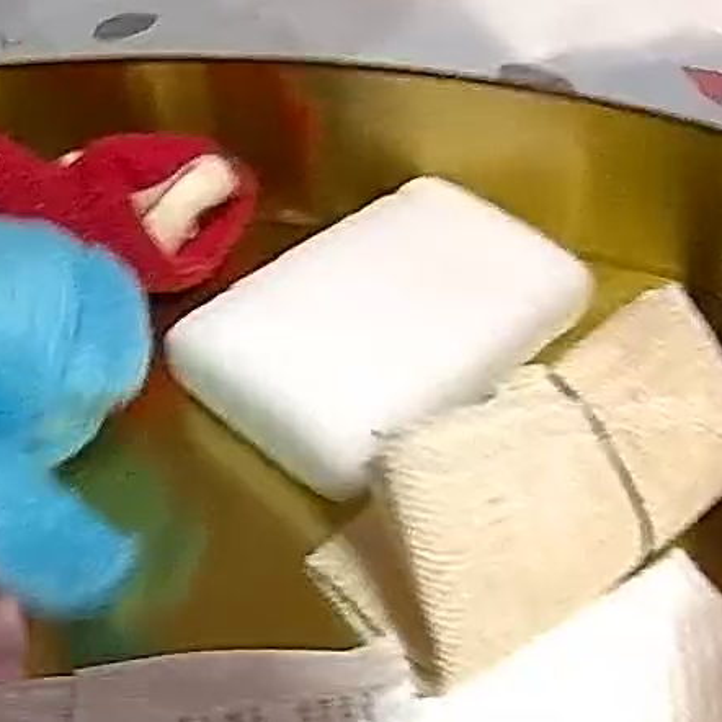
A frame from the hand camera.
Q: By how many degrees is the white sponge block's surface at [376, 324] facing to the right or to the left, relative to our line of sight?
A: 6 degrees right.
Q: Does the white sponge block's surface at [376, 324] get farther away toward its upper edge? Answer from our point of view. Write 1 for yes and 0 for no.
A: 1
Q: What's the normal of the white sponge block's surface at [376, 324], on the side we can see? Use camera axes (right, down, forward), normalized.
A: [0.06, -0.70, -0.72]
